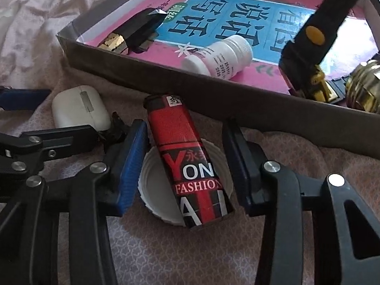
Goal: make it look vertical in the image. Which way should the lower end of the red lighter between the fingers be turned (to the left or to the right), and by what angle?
Turn it 22° to the left.
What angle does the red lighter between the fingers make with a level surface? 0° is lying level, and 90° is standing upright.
1°.
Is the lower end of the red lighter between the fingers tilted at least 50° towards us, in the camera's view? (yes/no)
No.
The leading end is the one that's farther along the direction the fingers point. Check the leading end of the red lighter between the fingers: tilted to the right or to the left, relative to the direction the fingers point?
To the left.
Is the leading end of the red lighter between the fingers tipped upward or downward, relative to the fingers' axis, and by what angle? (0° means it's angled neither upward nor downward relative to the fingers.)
25° upward.
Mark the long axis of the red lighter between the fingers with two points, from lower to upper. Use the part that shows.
(x=213, y=223) and (x=160, y=92)
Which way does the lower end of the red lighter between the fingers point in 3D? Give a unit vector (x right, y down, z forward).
x=0.34, y=0.81, z=-0.48
